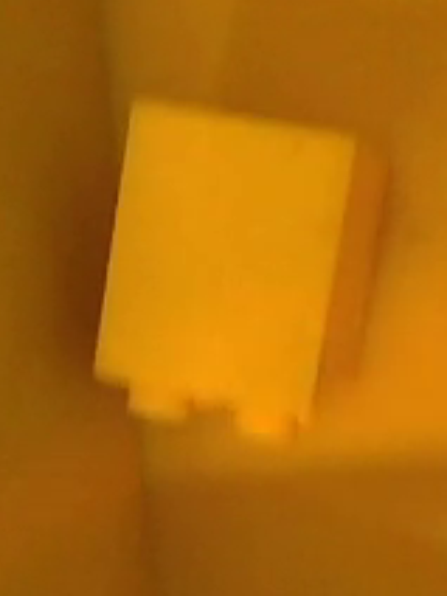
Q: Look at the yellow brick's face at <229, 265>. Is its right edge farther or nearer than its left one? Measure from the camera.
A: nearer
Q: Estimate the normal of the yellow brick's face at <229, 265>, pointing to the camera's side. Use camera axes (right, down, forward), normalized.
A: (-0.23, 0.01, -0.97)
